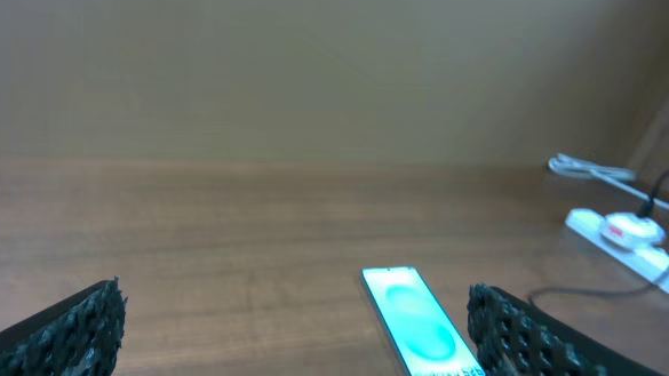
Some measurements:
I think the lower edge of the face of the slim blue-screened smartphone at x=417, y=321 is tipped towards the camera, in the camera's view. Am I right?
Yep.
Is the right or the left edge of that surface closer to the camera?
The left edge.
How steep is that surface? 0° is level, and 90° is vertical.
1 degree.
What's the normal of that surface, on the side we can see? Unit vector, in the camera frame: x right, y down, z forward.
(0.16, -0.87, -0.47)
